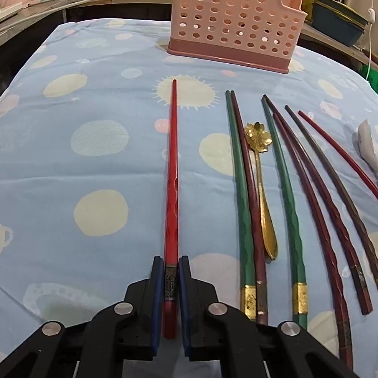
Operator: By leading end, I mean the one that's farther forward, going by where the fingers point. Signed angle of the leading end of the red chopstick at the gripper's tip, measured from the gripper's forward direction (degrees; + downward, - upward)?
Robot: -40
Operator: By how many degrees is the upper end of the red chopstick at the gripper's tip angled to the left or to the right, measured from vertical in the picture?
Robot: 1 deg to the right
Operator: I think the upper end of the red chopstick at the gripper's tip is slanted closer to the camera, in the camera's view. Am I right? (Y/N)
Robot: N
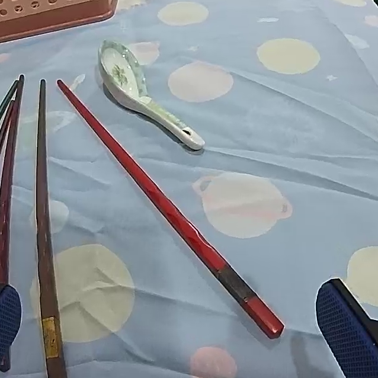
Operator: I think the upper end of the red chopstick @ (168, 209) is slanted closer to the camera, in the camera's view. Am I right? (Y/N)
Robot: N
